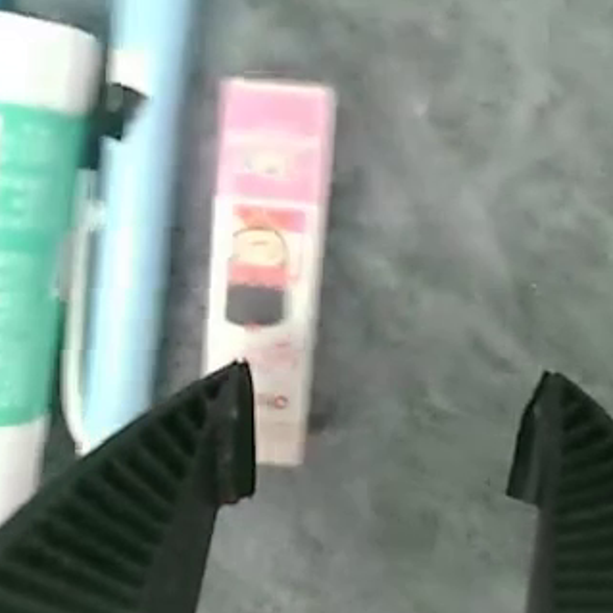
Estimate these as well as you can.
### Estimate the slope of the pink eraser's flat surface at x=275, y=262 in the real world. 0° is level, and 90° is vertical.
2°

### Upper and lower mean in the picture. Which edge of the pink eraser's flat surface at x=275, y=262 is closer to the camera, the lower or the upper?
upper

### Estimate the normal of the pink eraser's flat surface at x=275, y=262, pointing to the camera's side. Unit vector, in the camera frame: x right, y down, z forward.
(0.02, 0.22, -0.98)

